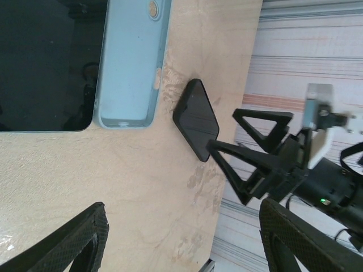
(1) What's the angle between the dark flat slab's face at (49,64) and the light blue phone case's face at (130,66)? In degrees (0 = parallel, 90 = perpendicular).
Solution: 2 degrees.
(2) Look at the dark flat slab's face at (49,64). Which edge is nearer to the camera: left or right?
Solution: Left.
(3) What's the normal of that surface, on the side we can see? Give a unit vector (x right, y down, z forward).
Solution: [0.84, 0.21, -0.51]
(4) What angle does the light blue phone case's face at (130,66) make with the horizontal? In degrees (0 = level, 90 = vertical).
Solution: 0 degrees.
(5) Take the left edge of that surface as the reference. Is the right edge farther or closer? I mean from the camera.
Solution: Farther.
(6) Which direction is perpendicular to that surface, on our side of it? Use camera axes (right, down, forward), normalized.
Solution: [0.85, 0.20, -0.48]
